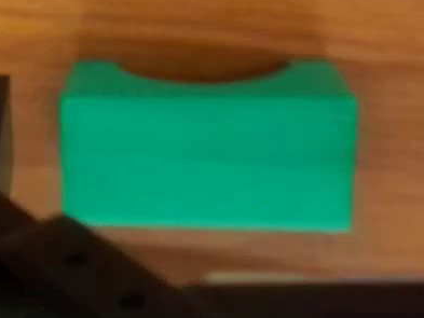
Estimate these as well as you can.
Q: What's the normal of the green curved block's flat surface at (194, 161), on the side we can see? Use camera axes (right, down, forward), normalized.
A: x=0.02, y=0.39, z=-0.92
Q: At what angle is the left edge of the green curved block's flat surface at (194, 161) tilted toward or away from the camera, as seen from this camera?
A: 0°.
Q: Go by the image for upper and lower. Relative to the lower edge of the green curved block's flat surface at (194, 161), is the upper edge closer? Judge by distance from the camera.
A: Yep.
